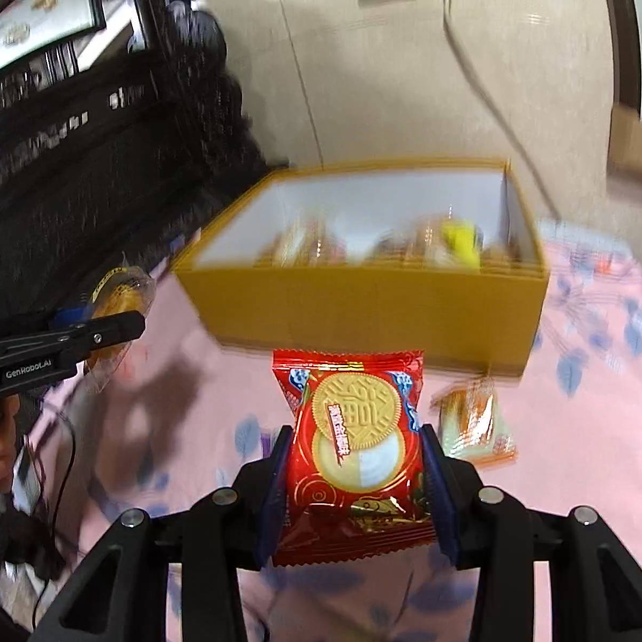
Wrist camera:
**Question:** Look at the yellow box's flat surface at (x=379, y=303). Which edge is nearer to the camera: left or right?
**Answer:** The right edge

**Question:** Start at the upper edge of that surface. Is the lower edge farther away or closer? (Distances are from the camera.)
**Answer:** Farther away

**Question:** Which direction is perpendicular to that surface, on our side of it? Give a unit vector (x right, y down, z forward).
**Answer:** [-0.33, 0.72, -0.61]

